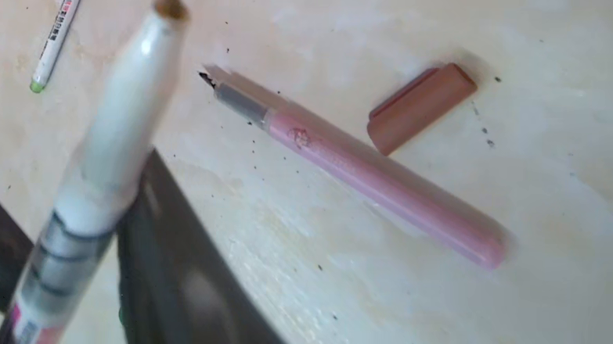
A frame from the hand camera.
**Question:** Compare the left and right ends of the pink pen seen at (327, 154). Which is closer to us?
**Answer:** Right.

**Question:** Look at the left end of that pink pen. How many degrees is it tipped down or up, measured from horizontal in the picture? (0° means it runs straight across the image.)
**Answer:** 31° up.

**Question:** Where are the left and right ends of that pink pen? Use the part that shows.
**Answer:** (199, 77) and (502, 260)

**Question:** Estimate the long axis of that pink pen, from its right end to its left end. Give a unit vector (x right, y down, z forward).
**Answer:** (-0.84, -0.44, 0.32)

